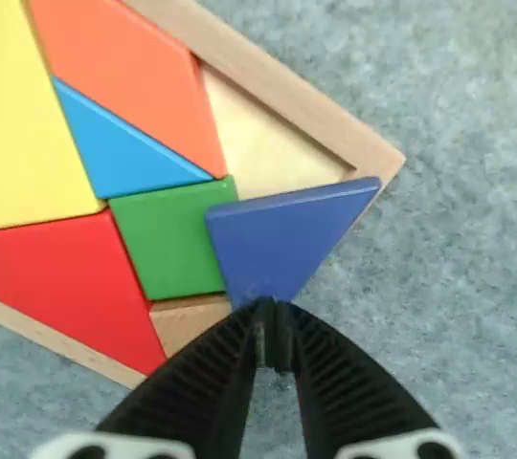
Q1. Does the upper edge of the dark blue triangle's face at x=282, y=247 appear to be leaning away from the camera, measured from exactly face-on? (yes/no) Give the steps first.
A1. Normal (right, down, forward): (-0.13, 0.49, -0.86)
Result: No

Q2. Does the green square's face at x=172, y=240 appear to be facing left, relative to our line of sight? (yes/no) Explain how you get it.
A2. Normal (right, down, forward): (-0.12, 0.40, -0.91)
Result: Yes

